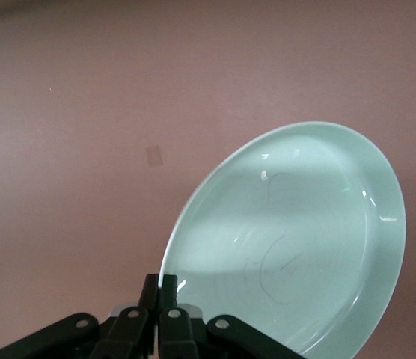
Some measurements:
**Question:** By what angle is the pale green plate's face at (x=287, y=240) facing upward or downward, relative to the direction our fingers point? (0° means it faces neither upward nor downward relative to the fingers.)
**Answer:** 10° down.

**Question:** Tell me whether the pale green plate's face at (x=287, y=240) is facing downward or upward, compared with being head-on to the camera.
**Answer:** Down.

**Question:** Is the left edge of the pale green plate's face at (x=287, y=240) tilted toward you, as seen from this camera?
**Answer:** Yep.

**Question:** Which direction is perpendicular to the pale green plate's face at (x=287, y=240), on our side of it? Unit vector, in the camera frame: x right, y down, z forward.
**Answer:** [0.34, 0.24, -0.91]

